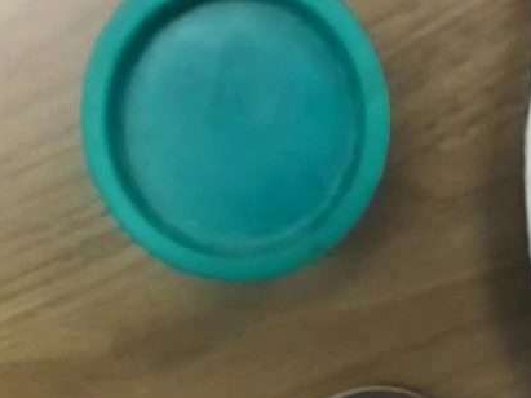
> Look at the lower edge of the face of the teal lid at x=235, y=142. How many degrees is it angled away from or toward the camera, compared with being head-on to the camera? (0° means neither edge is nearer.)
Away by 3°.
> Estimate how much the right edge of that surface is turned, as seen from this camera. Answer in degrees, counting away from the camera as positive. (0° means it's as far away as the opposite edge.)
-3
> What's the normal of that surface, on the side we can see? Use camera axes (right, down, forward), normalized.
(-0.02, 0.10, -1.00)
